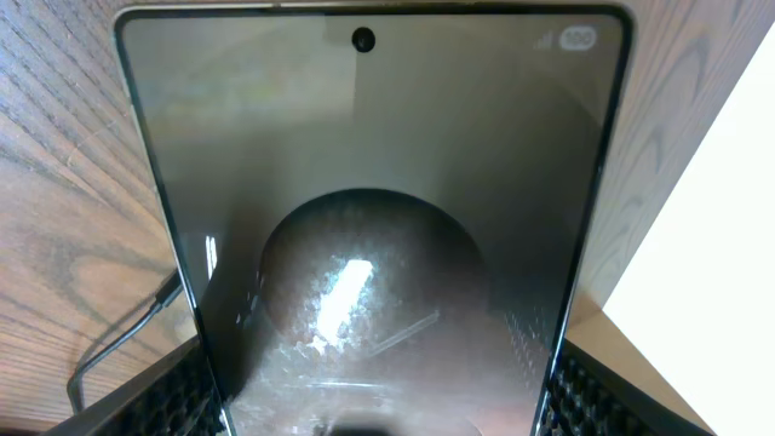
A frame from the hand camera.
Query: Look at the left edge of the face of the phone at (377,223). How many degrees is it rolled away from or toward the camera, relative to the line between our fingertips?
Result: away by 1 degree
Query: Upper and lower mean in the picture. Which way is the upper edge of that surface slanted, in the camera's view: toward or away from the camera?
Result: toward
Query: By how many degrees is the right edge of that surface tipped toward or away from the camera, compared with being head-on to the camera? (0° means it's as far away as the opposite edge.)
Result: toward by 3 degrees
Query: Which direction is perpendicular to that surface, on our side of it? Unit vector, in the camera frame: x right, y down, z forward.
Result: [-0.03, 0.39, -0.92]
